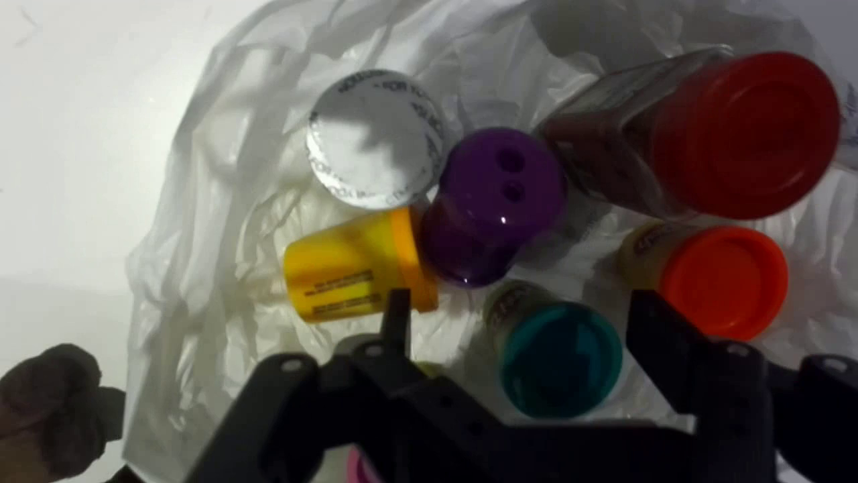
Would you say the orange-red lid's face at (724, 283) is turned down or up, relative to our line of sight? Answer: Down.
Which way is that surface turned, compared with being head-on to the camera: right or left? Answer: Right.
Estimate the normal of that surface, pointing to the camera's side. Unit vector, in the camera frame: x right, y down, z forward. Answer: [0.08, 0.21, -0.98]
